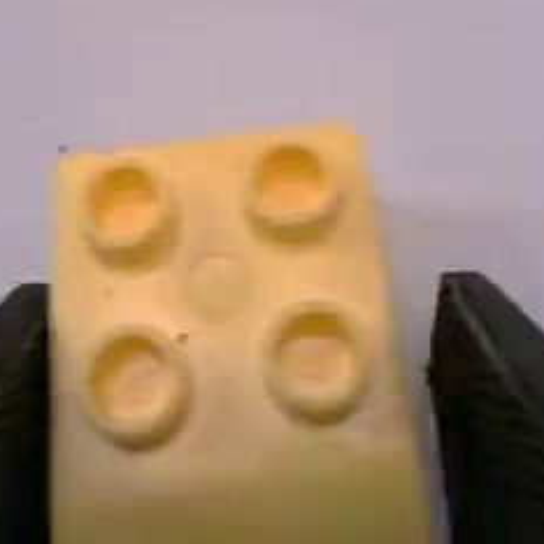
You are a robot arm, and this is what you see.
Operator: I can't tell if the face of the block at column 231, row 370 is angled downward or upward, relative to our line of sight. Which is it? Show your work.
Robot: Normal (right, down, forward): [0.03, -0.24, -0.97]
Result: Up.
